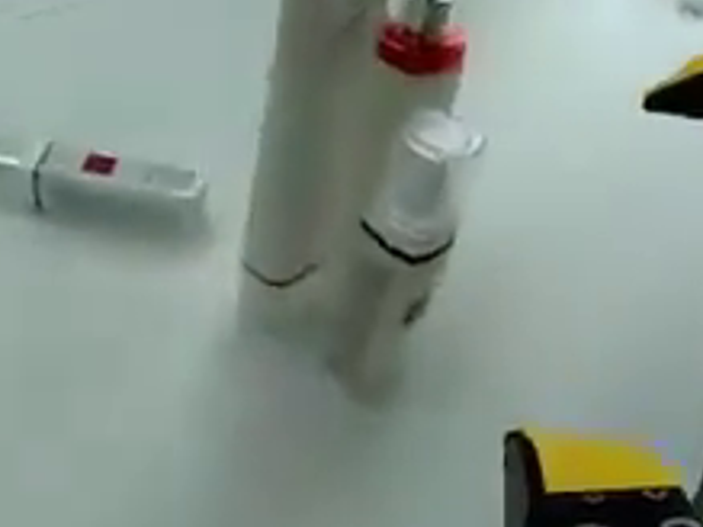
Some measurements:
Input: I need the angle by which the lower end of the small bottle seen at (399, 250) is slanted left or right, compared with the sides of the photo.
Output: left by 21 degrees
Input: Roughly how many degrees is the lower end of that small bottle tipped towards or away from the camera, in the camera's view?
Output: away by 38 degrees
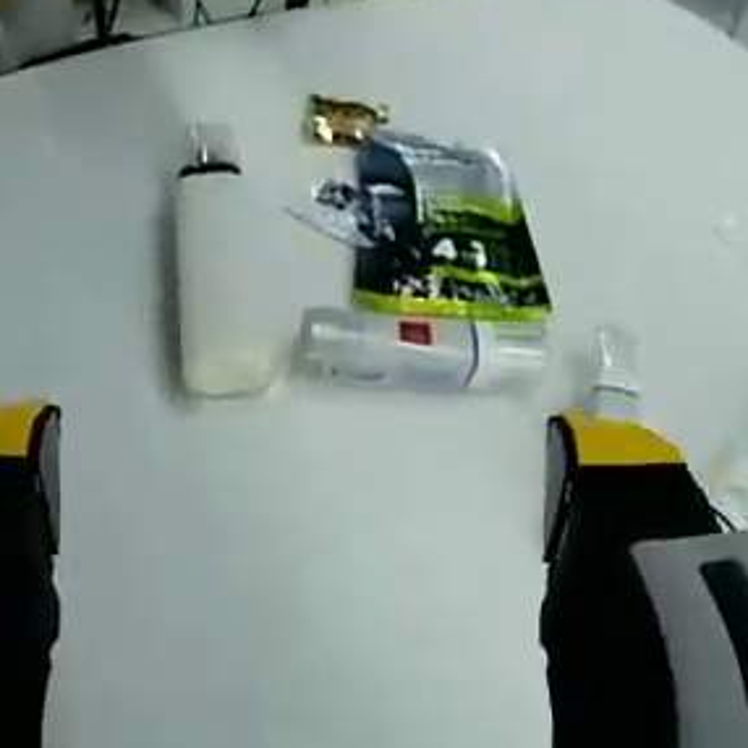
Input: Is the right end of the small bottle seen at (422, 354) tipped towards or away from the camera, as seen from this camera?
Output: away
